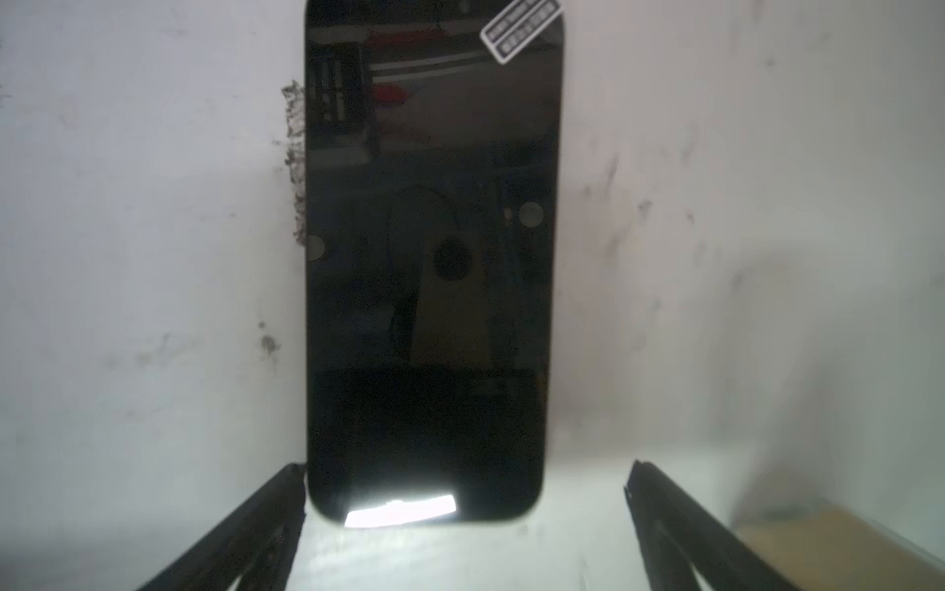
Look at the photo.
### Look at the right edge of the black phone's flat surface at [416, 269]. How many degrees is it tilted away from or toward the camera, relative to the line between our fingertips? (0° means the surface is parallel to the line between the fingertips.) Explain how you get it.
Normal (right, down, forward): x=0.05, y=0.08, z=-1.00
Line between the fingertips: x=1.00, y=0.01, z=0.00
Result: Away by 3 degrees

